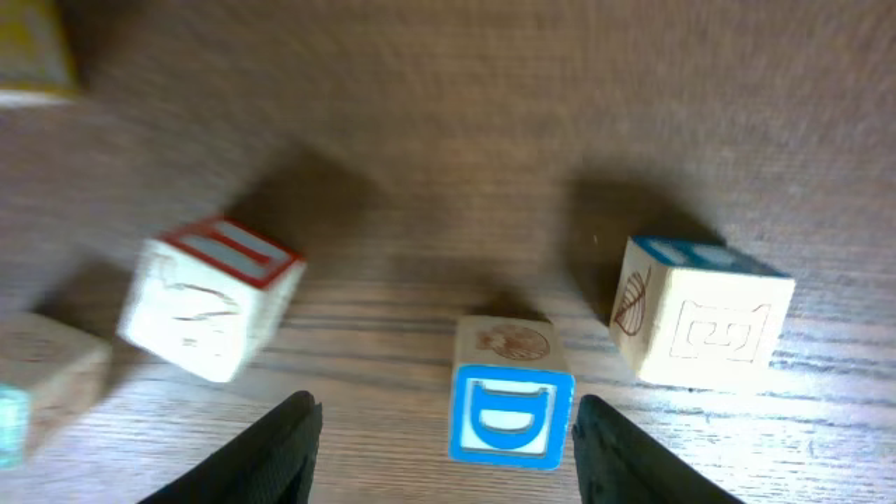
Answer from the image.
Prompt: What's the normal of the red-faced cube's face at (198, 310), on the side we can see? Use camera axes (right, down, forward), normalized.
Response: (-0.04, 0.28, -0.96)

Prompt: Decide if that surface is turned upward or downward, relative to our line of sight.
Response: Downward.

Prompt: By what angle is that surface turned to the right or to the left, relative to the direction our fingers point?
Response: To the left by 3°.

